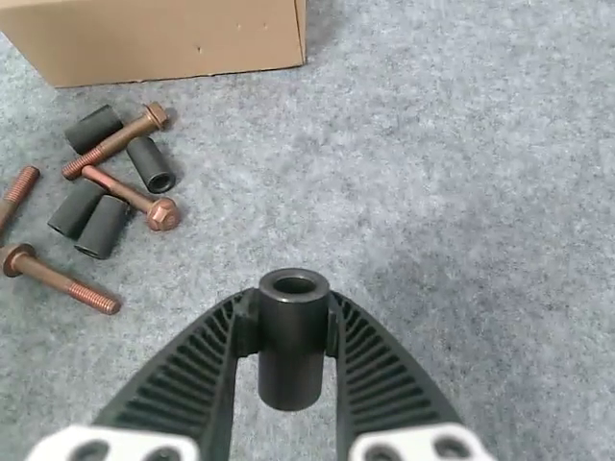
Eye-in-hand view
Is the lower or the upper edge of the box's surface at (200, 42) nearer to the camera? upper
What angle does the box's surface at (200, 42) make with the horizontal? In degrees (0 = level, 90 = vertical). 87°
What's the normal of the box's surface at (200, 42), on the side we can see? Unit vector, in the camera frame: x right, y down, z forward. [0.11, 0.92, -0.38]
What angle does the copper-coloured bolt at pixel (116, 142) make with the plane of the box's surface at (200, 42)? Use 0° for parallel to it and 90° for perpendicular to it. 29°
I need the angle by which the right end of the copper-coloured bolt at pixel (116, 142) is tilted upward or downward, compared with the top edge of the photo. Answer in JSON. {"direction": "up", "degrees": 32}
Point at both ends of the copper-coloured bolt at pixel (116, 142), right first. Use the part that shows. (165, 111) and (63, 175)
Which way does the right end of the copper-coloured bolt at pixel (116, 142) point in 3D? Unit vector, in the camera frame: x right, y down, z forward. [0.81, -0.57, 0.12]
